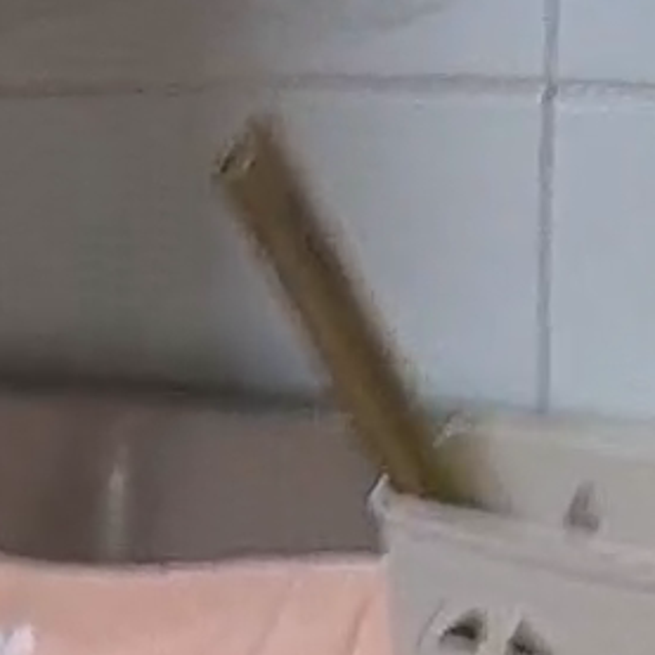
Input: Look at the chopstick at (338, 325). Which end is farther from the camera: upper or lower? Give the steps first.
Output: Ends: upper (234, 129); lower (446, 522)
Axis, lower to upper (right, down, forward): [-0.45, -0.82, -0.36]
Result: lower
